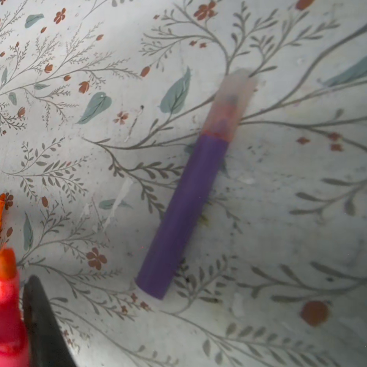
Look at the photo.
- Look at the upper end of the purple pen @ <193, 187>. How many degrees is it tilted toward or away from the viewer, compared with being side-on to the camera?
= Away from the viewer by 8°.
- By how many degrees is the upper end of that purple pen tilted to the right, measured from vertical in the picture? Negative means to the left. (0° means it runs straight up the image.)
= 23
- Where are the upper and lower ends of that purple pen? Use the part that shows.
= <244, 69> and <147, 293>
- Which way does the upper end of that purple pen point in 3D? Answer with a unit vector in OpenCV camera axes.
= x=0.38, y=-0.92, z=0.13
